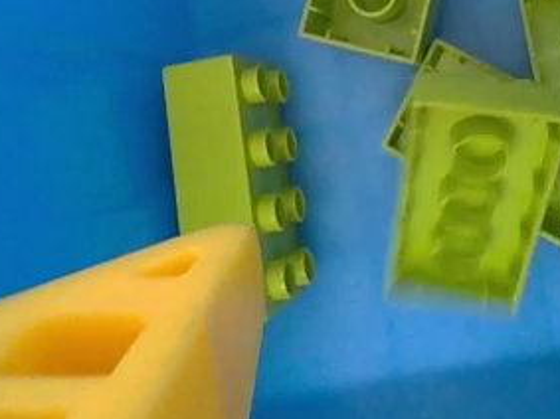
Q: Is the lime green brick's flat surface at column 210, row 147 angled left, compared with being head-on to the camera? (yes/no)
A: Yes
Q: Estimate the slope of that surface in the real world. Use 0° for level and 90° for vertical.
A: 2 deg
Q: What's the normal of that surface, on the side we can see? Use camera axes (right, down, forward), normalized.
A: (-0.27, 0.10, -0.96)
